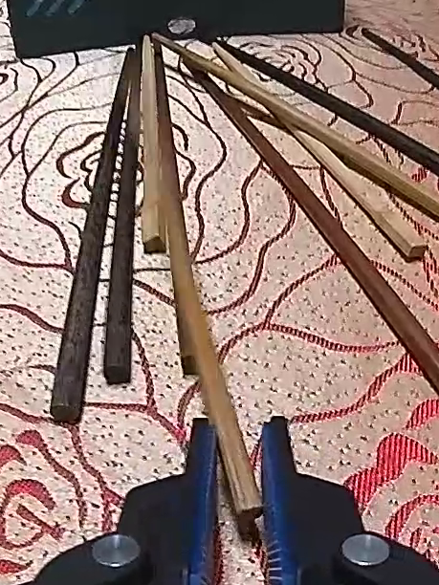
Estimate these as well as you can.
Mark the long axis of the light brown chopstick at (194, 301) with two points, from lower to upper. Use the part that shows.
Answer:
(244, 532) and (148, 70)
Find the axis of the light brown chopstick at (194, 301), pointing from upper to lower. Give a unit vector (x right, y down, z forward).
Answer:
(0.17, 0.68, -0.71)
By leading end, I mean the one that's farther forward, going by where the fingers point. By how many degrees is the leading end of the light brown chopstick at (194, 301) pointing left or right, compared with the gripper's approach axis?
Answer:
12 degrees left
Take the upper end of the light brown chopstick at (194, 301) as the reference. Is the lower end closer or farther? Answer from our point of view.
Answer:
Closer
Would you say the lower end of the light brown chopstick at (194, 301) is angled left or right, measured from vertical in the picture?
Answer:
Right
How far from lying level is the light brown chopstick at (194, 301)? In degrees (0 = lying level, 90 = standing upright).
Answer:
0 degrees
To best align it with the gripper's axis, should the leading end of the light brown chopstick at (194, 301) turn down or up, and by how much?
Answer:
Turn it 29 degrees down
